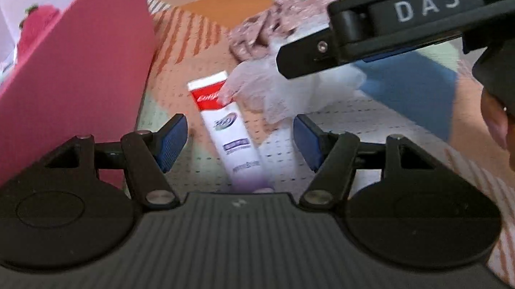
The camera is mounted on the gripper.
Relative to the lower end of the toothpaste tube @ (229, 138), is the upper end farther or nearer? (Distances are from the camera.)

Farther

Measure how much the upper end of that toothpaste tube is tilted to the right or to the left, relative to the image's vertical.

27° left

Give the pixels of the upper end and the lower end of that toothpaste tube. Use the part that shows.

(200, 77) and (261, 197)

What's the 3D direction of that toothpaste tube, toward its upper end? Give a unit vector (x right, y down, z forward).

[-0.41, -0.69, 0.59]

